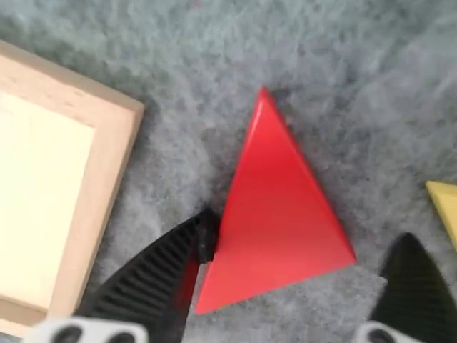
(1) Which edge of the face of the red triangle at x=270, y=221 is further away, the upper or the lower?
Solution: lower
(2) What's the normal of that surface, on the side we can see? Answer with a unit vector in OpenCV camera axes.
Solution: x=0.02, y=0.47, z=-0.89
